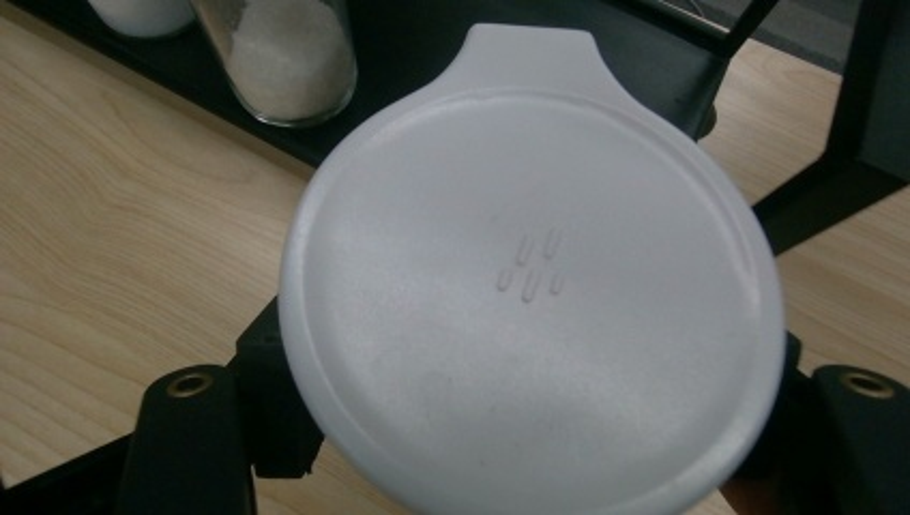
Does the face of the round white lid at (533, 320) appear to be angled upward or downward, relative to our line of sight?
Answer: Up
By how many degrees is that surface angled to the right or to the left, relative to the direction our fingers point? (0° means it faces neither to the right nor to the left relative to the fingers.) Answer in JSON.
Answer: {"direction": "none", "degrees": 0}
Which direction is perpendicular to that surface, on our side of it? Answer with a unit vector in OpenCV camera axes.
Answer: [0.02, -0.37, -0.93]
